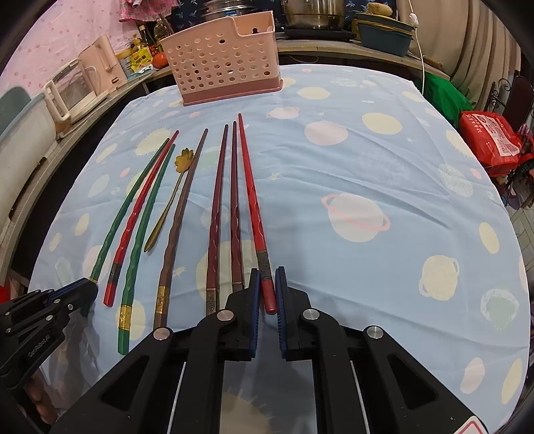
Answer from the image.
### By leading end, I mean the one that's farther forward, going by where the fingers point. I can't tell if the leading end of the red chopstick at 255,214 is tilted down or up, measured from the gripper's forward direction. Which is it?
Up.

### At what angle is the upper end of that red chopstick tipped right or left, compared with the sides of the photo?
Left by 9°.

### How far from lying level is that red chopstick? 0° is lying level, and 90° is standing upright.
0°.

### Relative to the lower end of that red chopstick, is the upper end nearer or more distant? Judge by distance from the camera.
More distant.

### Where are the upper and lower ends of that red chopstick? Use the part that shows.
239,113 and 272,314

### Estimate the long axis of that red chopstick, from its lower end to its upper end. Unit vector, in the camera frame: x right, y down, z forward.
[-0.16, -0.80, 0.58]

